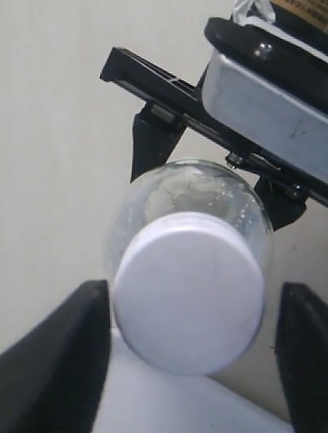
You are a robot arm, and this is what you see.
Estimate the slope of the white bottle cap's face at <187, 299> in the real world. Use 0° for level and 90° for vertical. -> 12°
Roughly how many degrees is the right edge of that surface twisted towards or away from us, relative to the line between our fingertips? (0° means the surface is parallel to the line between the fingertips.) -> Towards by 7°
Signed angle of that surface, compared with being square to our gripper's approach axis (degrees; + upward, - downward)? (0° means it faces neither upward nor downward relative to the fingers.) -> 16
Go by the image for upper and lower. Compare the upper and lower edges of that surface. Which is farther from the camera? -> Lower
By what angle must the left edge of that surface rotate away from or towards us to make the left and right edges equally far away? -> Turn it towards us by 8°
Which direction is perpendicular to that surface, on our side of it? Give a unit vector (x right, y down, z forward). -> [-0.19, 0.12, -0.97]
